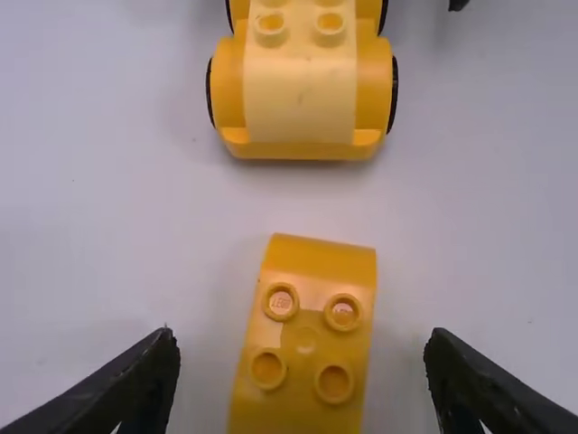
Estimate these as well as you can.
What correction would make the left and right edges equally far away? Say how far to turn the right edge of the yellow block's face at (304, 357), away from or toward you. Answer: turn it 1° away from me
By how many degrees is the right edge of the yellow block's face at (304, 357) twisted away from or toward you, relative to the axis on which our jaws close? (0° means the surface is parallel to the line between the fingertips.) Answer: 2° toward
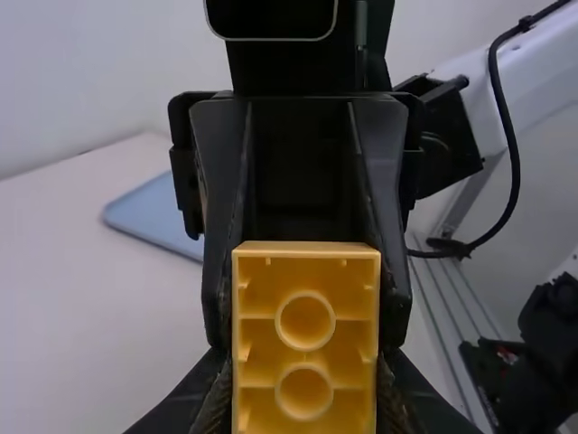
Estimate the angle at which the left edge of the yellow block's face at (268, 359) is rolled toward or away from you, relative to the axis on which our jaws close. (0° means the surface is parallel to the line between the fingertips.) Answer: 0°
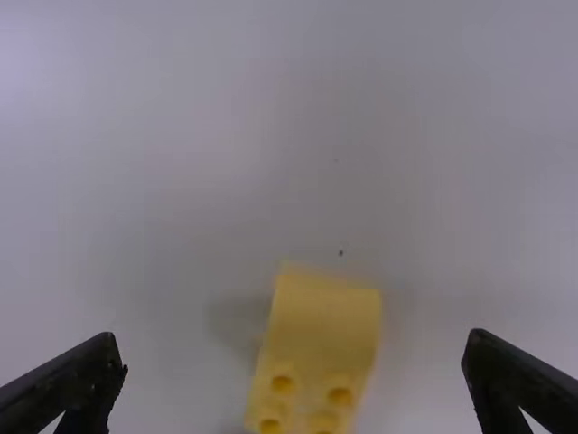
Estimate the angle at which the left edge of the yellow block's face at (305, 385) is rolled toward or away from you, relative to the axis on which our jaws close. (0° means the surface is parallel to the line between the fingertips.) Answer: 1° away
